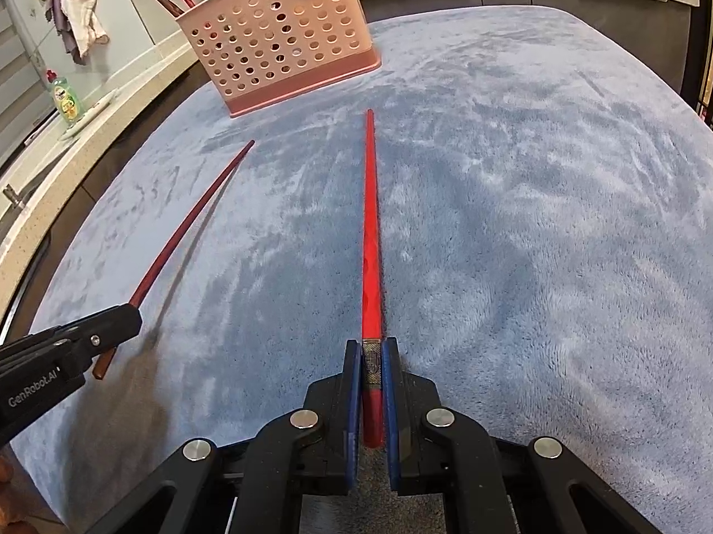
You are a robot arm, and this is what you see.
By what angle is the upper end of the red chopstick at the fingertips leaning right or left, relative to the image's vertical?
0°

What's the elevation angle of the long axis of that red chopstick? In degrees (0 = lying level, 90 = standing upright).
5°

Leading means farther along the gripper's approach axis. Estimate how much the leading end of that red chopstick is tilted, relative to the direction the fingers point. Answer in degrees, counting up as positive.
33

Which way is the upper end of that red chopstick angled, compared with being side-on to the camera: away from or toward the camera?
away

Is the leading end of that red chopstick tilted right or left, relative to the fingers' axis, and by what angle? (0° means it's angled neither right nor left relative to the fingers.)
left by 1°

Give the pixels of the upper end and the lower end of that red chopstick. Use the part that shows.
column 370, row 109 and column 373, row 448

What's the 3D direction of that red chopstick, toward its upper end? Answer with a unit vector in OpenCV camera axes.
[0.02, -0.74, 0.67]

